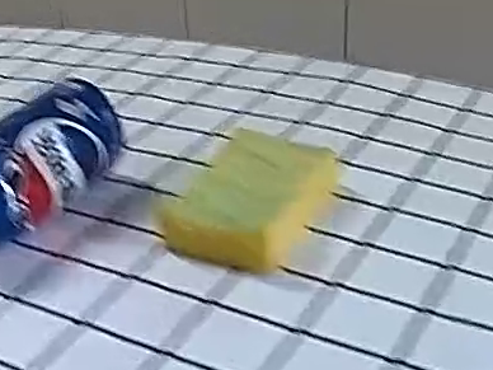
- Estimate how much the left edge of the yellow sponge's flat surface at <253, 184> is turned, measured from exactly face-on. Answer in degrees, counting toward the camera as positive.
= -3
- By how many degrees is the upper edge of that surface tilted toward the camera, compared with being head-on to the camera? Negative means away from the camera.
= -60
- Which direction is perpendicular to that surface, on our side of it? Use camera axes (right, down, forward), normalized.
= (-0.03, -0.86, -0.51)
